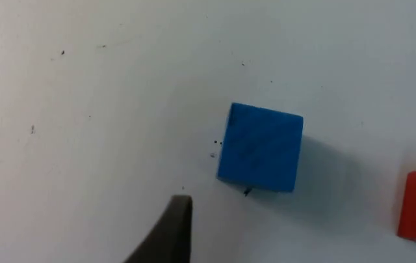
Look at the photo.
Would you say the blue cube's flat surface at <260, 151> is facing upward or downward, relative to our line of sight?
Upward.
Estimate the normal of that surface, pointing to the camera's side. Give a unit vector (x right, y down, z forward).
(-0.01, -0.22, -0.98)
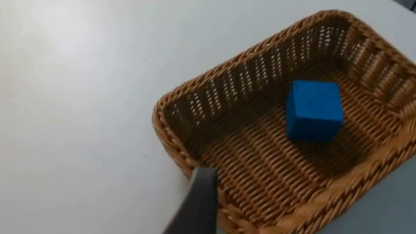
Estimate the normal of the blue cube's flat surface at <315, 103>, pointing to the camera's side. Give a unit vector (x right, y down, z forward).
(0.05, -0.53, -0.85)
